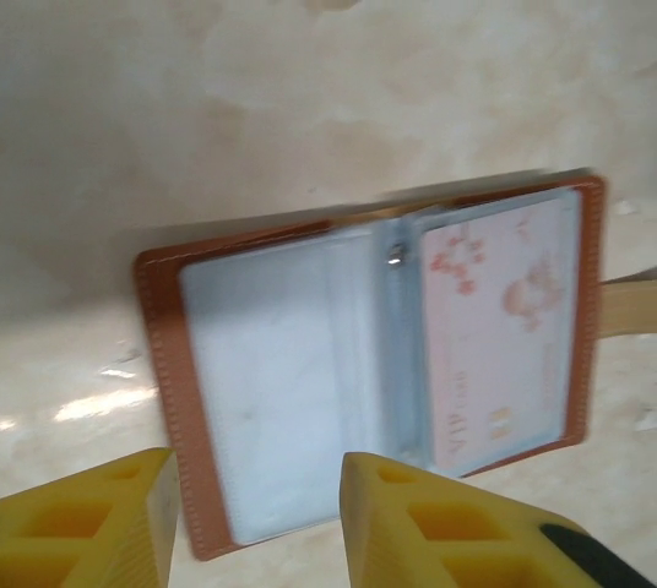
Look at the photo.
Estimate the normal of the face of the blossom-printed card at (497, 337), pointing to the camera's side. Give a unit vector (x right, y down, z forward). (0.44, 0.23, -0.87)
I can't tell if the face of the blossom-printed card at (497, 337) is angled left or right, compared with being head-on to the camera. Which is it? Right.
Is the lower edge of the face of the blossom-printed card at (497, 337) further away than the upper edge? Yes.
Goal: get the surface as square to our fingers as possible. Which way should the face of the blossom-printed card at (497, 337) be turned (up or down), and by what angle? Turn it 11° down.
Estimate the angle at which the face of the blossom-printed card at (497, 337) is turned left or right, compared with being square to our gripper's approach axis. 18° right.
